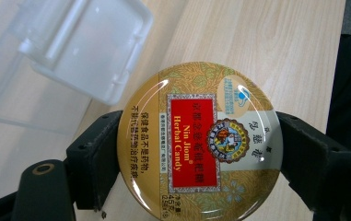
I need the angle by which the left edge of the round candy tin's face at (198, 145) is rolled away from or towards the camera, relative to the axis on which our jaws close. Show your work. Normal (right, down, forward): [-0.01, -0.14, -0.99]
Line between the fingertips: [1.00, 0.00, -0.02]
Result: 1° towards
